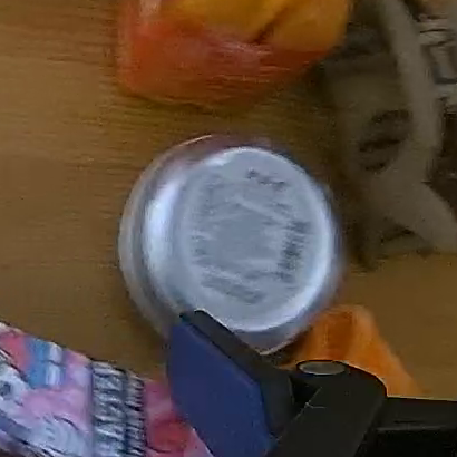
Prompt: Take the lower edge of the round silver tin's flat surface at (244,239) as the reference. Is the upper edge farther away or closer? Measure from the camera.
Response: Farther away

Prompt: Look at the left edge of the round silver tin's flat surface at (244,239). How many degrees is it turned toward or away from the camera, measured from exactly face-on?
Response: 23 degrees toward the camera

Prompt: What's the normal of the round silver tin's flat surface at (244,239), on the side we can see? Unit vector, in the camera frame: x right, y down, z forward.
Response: (0.37, -0.15, -0.92)

